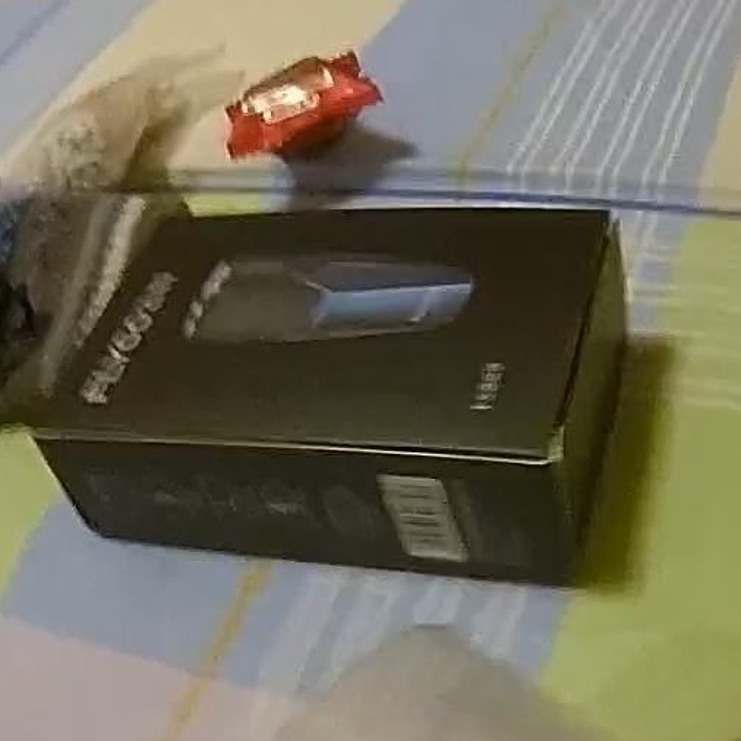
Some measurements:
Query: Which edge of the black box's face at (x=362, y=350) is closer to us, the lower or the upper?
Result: Lower.
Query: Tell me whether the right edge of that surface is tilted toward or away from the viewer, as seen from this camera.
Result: Toward.
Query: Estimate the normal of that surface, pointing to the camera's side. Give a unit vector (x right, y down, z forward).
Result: [-0.27, -0.68, -0.68]
